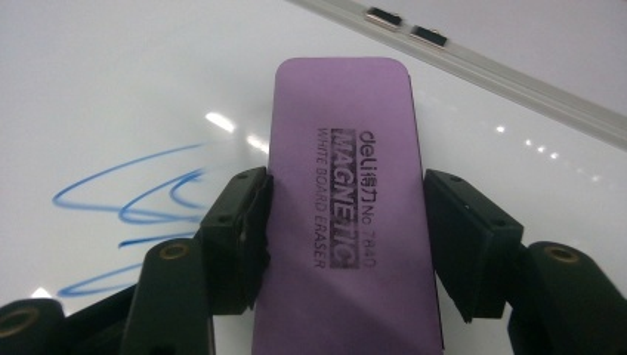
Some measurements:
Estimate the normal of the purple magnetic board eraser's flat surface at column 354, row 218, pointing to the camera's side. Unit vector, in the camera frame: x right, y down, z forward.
x=-0.04, y=-0.34, z=-0.94
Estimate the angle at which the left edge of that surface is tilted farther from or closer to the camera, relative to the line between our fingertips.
Farther by 3 degrees
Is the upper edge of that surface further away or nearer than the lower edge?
Further away
